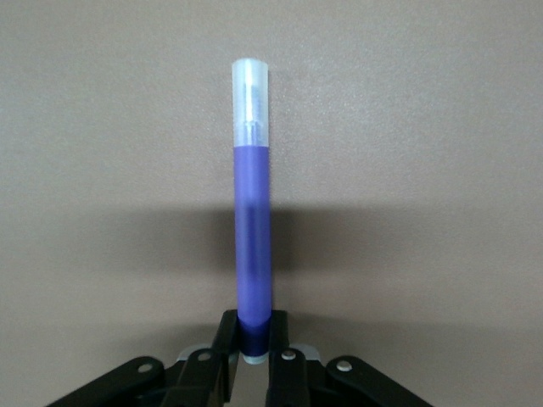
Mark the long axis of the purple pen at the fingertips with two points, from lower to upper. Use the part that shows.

x=255, y=363 and x=250, y=58

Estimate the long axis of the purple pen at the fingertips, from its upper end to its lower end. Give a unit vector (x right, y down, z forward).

x=0.01, y=1.00, z=0.08

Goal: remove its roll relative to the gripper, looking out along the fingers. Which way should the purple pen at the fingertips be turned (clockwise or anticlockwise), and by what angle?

0 deg

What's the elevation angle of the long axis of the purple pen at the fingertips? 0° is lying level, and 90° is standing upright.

1 deg

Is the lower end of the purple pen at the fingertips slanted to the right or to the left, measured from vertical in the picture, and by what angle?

1 deg to the right

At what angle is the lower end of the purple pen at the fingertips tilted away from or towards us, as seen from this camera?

7 deg away from us

